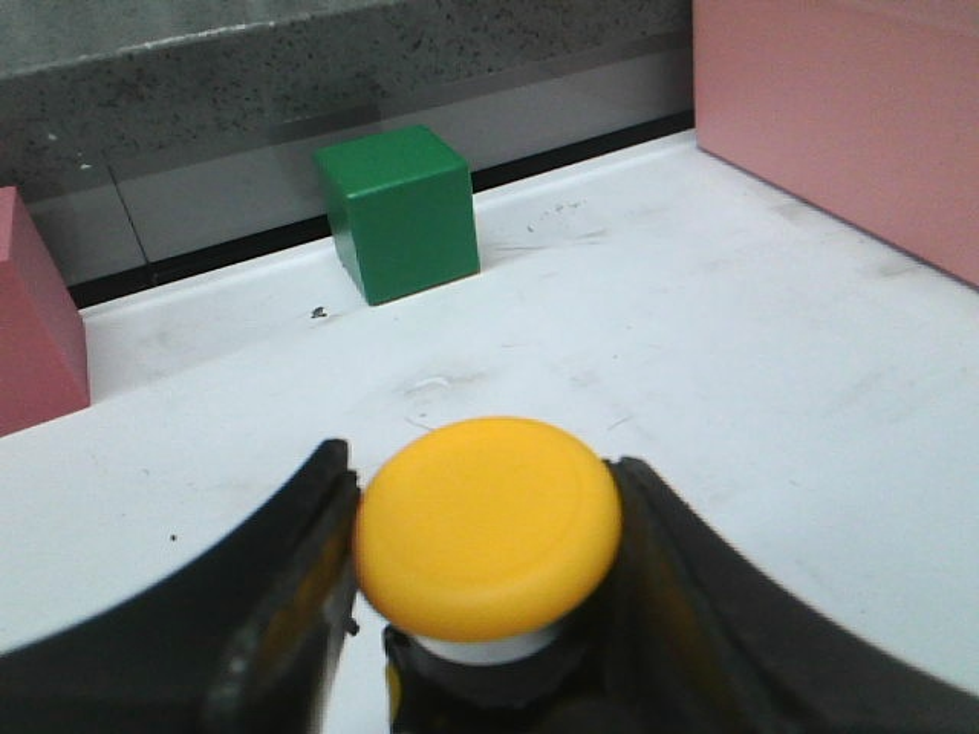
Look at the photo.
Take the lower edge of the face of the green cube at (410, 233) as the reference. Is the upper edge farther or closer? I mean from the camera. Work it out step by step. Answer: Normal (right, down, forward): (0.39, 0.54, -0.74)
Result: closer
